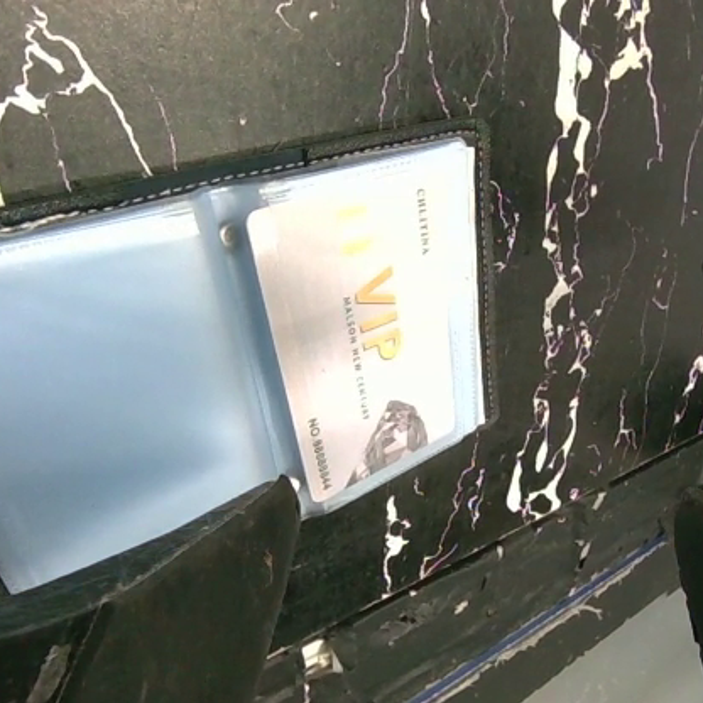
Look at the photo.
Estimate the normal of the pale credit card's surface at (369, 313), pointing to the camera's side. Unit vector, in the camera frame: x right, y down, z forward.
x=0.55, y=0.31, z=-0.77
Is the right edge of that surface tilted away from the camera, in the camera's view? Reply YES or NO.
YES
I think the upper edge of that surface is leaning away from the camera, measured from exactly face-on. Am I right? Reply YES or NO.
NO
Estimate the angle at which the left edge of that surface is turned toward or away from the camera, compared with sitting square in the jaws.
44° toward the camera
